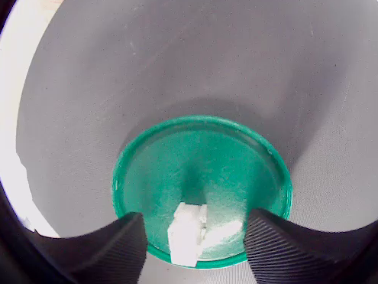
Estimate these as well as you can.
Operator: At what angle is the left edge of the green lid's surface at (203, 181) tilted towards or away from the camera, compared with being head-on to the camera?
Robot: Away from the camera by 5 degrees.
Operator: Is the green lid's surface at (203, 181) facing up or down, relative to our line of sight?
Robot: Down.
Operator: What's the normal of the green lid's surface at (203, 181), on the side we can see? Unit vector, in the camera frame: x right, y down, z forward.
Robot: x=-0.15, y=0.15, z=-0.98
